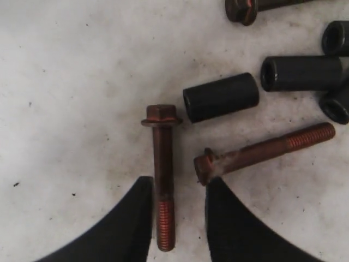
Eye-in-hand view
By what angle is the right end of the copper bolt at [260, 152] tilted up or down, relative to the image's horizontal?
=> 18 deg up.
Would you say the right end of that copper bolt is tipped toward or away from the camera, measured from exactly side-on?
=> Away from the camera.
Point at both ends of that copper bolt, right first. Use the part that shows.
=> [334, 128] and [196, 173]
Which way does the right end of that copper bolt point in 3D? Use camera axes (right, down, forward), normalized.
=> (0.95, -0.28, 0.14)
